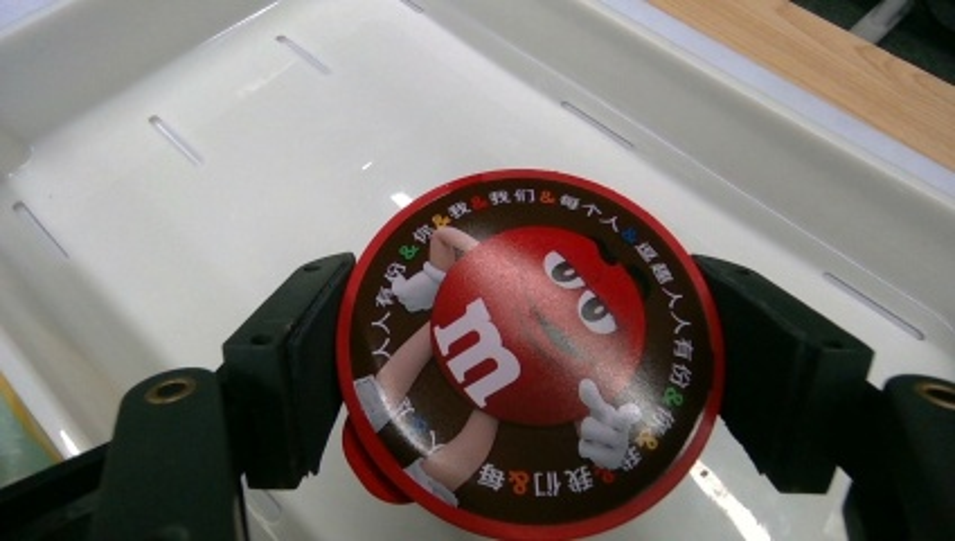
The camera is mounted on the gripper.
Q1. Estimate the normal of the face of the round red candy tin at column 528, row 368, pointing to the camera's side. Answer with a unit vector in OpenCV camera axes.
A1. (0.01, -0.38, -0.92)

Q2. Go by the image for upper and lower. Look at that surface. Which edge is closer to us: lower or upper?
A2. the lower edge

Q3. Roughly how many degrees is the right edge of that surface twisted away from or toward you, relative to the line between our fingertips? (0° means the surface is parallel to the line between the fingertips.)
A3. 0 degrees

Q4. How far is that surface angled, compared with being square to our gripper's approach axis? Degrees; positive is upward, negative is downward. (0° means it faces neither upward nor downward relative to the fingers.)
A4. 40

